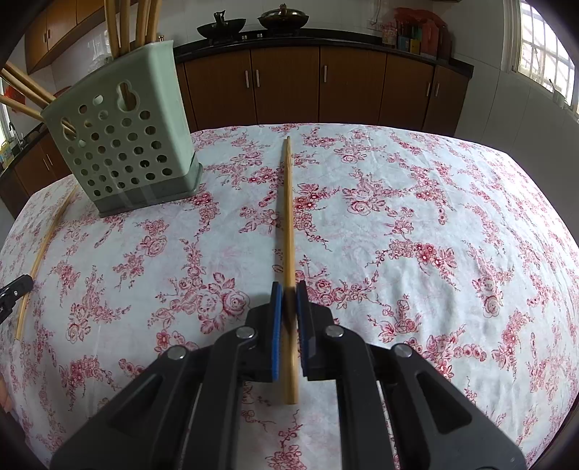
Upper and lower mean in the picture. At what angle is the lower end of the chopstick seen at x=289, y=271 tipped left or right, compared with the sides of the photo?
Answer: right by 1 degree
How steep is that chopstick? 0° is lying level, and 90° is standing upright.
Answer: 1 degree
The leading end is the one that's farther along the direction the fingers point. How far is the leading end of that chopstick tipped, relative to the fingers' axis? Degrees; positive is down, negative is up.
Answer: -35
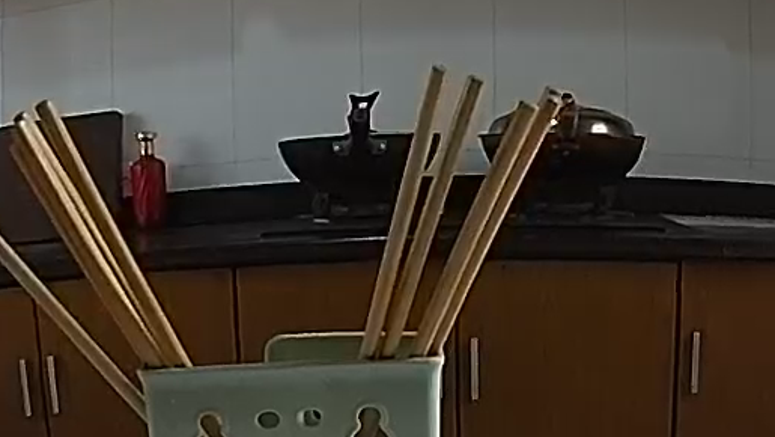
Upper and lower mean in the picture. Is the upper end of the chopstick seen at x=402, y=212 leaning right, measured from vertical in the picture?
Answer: yes
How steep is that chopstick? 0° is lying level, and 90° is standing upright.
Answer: 63 degrees
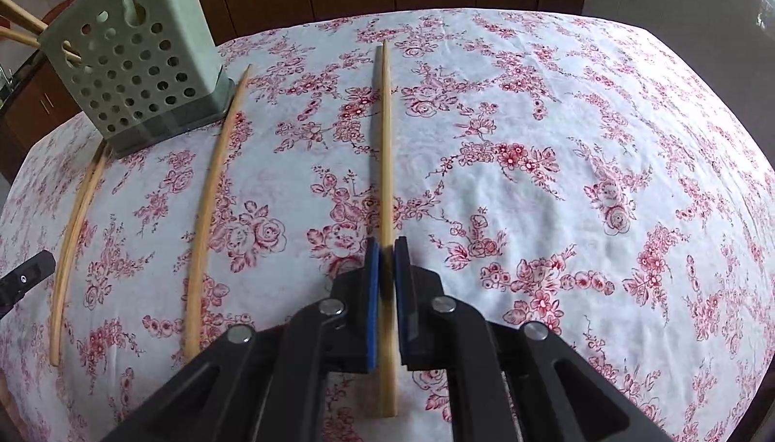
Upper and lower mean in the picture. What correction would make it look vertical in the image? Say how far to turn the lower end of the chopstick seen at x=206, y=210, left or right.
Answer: turn it right by 11 degrees
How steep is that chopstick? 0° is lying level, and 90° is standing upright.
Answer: 0 degrees
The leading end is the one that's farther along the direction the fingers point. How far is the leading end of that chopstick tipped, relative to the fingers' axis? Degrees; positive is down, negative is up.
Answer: -37
